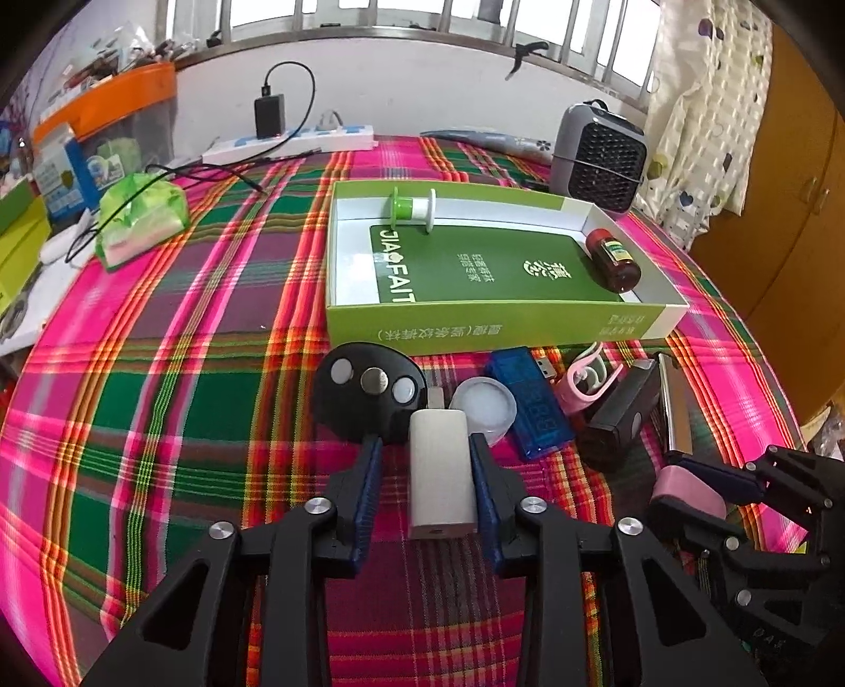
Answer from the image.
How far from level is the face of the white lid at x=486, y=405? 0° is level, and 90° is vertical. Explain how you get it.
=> Normal (right, down, forward): x=0.09, y=-0.63, z=-0.77
Up: x=0.11, y=-0.65, z=-0.75
Result: 2 degrees
